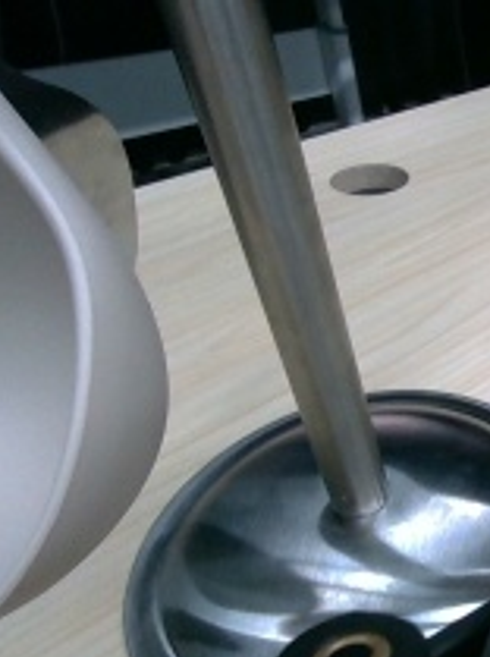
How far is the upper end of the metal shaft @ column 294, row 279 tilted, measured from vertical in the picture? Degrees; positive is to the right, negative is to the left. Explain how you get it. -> Ends: upper column 208, row 0; lower column 366, row 514
Result: -17
